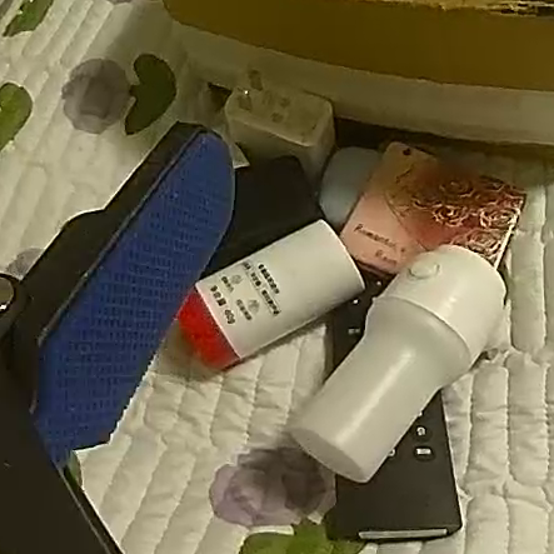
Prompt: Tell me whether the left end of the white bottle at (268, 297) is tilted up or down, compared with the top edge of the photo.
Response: Down

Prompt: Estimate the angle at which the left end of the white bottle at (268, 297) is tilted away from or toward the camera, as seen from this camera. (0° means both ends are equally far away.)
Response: 3° toward the camera

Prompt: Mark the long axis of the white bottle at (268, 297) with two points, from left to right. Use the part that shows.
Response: (188, 341) and (348, 251)

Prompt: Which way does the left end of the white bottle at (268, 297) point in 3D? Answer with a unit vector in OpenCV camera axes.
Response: x=-0.85, y=0.51, z=-0.08

